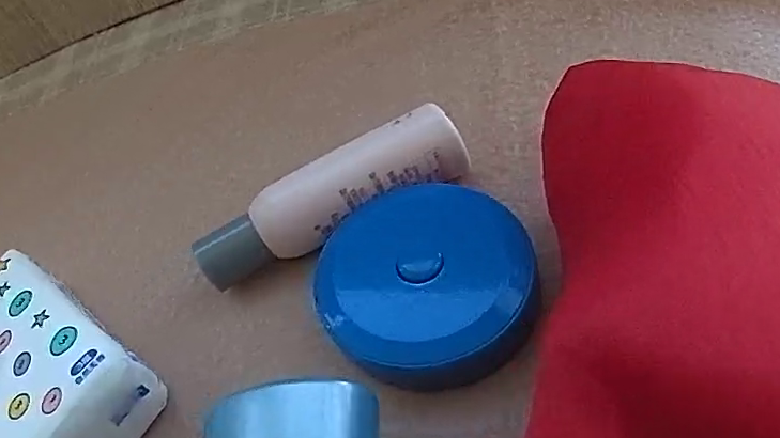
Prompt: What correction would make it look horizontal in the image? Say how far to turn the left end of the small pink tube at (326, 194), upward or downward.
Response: Turn it 31 deg upward

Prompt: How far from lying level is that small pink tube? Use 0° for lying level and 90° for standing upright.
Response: 5 deg

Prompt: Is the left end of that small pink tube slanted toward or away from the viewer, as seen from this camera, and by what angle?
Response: 4 deg away from the viewer

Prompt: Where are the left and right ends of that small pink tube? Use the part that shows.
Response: (203, 274) and (453, 122)

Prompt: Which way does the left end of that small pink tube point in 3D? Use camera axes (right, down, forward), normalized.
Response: x=-0.85, y=0.52, z=0.00

